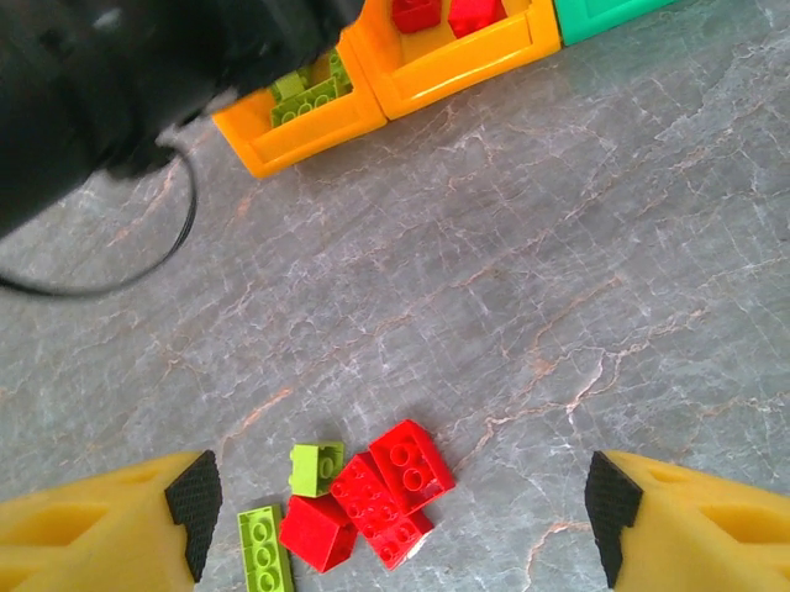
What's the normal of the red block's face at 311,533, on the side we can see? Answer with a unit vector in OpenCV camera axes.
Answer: x=-0.46, y=-0.17, z=-0.87
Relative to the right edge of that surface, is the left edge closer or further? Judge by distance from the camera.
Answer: further
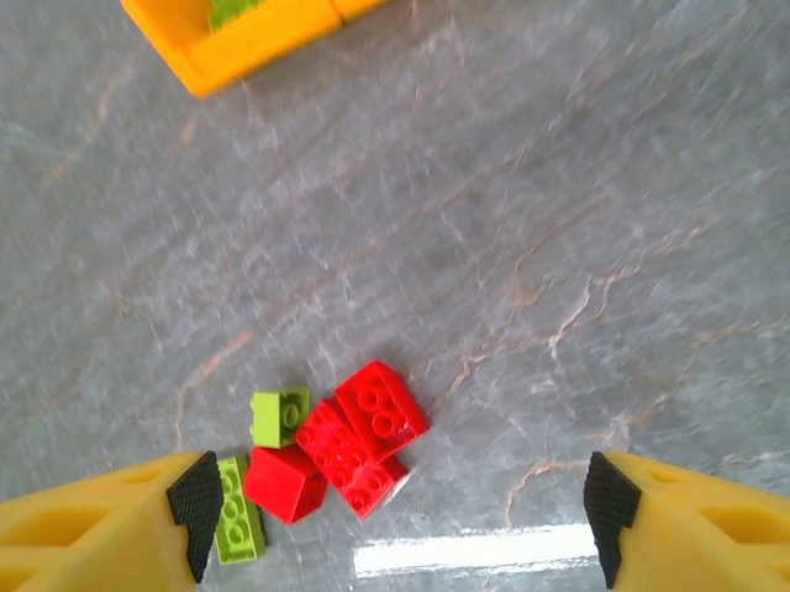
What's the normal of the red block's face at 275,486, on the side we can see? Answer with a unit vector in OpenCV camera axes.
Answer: x=-0.43, y=-0.05, z=-0.90
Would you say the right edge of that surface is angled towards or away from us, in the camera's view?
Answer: towards
